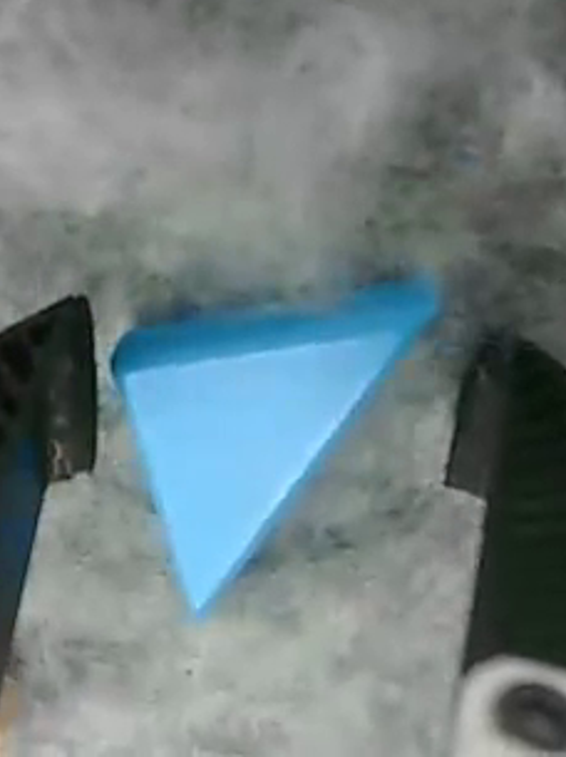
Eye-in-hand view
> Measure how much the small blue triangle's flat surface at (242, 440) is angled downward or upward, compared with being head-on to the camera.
31 degrees downward
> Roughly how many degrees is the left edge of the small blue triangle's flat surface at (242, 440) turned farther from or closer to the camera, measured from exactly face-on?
6 degrees farther from the camera
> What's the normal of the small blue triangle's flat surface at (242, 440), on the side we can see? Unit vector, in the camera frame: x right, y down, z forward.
(-0.05, 0.47, -0.88)
